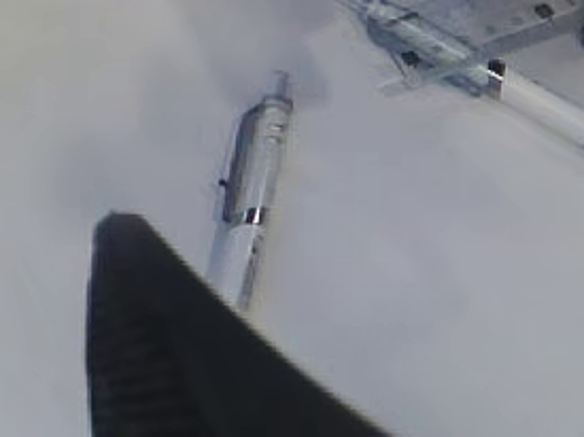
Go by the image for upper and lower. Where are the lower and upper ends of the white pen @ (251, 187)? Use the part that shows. (223, 304) and (279, 71)
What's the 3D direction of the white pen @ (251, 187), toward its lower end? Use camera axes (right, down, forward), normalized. (-0.21, 0.90, -0.37)
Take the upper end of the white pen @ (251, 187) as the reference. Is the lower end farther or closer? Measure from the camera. Closer.
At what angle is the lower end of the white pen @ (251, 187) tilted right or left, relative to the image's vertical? Left by 13 degrees.
